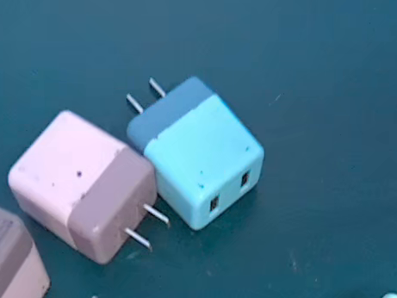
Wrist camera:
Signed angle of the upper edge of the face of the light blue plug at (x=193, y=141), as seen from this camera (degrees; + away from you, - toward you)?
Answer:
34
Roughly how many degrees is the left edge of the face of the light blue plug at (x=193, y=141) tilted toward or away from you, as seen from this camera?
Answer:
2° toward.
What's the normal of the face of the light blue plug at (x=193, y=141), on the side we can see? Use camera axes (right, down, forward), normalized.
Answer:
x=0.04, y=-0.55, z=-0.84
